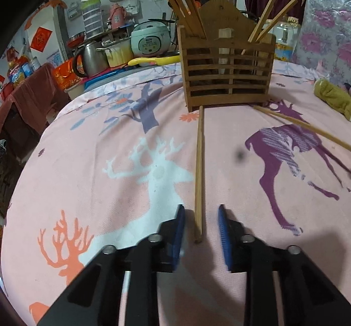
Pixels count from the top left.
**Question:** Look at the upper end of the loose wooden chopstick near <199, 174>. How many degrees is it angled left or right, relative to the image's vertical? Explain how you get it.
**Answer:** Ends: upper <201, 105>; lower <198, 242>
Result: right by 1 deg

